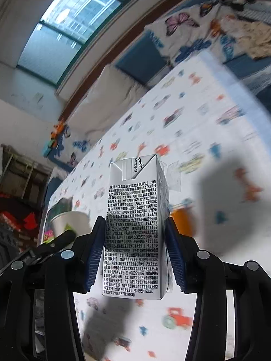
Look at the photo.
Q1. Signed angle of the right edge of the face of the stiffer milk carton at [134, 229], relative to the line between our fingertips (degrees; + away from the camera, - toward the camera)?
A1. -18

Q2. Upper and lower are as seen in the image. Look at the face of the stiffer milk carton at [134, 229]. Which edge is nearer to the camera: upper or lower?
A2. lower

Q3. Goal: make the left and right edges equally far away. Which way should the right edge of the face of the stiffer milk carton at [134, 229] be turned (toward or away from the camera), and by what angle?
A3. turn it 18° away from the camera

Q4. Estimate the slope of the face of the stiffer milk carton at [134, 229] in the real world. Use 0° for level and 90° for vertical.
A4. 31°

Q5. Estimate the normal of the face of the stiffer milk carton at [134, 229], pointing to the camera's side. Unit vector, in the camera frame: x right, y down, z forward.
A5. (-0.30, -0.44, -0.85)

